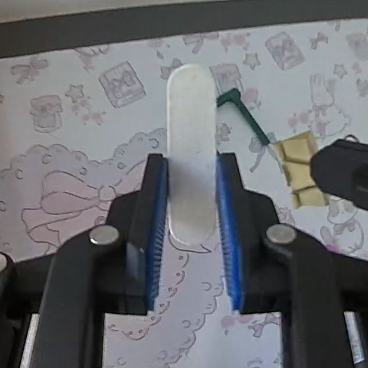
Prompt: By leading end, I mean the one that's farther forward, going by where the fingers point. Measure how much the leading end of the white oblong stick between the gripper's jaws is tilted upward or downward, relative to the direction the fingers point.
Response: Up by 71 degrees

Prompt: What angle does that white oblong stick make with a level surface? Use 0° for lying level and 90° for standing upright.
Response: 22 degrees

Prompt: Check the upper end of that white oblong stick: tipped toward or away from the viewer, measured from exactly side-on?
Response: Toward

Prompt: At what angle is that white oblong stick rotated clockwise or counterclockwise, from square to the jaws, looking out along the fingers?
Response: 0 degrees

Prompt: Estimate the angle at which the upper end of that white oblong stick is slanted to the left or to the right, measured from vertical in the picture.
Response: 0 degrees

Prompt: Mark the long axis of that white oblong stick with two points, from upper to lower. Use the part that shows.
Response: [192, 64] and [191, 245]

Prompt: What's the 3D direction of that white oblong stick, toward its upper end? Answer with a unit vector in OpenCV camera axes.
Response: x=0.00, y=-0.97, z=-0.25

